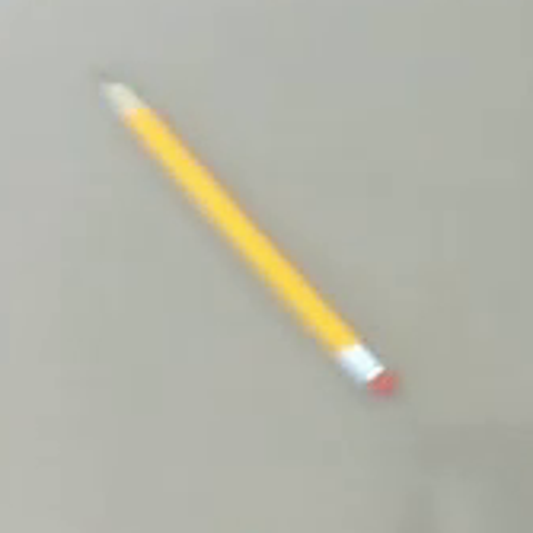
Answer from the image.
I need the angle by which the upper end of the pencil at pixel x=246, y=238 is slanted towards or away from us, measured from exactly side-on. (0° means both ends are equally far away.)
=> away by 21°
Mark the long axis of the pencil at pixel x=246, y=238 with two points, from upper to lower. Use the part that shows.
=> x=107, y=80 and x=389, y=392
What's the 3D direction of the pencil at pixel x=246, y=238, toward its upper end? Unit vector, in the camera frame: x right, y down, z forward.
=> (-0.64, -0.69, 0.32)
